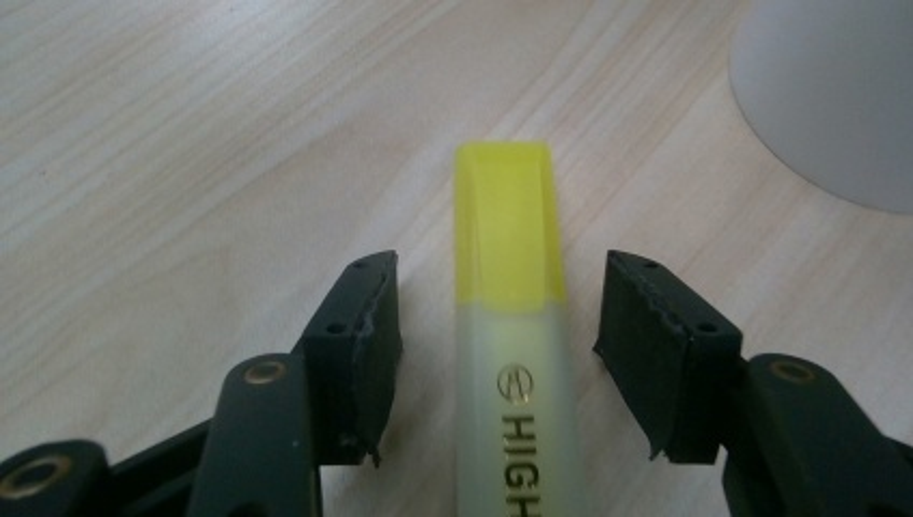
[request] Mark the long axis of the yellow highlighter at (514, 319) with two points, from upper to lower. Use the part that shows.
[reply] (505, 140) and (523, 516)
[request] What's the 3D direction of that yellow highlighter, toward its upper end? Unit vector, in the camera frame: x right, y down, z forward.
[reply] [0.00, -0.94, 0.35]
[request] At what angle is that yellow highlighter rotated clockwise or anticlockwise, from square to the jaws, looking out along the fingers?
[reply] 0 degrees
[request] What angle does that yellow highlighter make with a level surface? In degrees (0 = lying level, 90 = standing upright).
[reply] 1 degree
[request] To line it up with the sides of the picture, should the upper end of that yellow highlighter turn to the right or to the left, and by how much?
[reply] turn it 3 degrees right
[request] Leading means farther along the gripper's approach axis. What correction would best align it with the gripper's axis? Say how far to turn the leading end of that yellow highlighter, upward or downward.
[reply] turn it 52 degrees down
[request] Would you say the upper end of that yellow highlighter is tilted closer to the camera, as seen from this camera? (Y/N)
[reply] N
